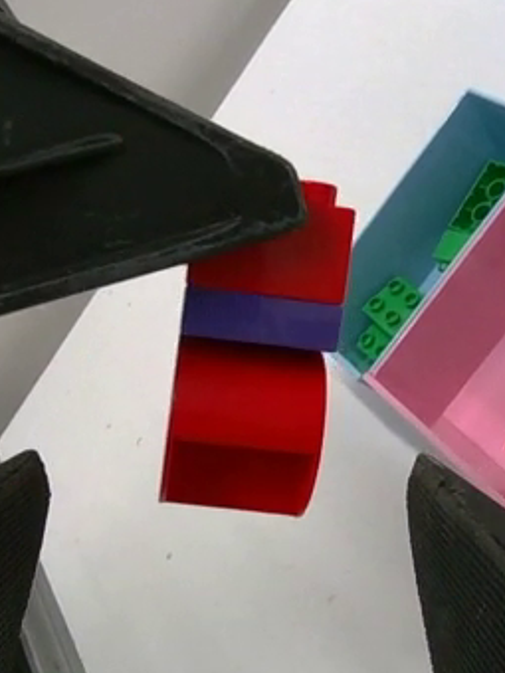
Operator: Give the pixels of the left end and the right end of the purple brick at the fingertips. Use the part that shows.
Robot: (183, 312) and (340, 330)
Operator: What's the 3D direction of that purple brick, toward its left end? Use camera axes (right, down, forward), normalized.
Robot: x=-0.99, y=-0.12, z=-0.06
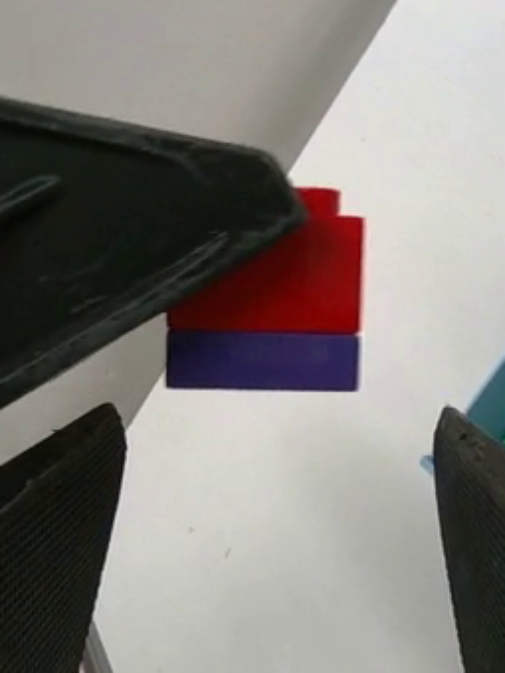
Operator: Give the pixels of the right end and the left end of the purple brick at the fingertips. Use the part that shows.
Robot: (359, 365) and (167, 359)
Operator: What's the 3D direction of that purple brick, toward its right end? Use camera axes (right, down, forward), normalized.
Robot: x=1.00, y=0.03, z=0.08
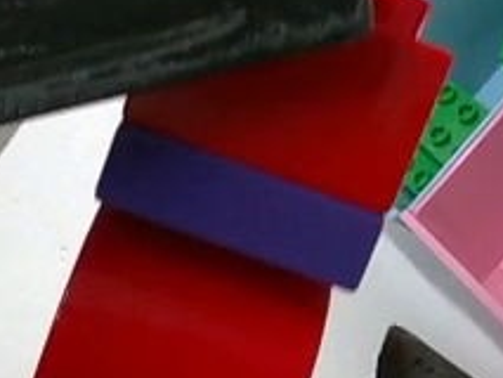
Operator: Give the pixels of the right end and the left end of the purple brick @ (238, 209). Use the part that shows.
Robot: (369, 260) and (107, 159)
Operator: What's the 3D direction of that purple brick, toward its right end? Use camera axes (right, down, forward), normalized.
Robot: x=0.93, y=0.36, z=0.09
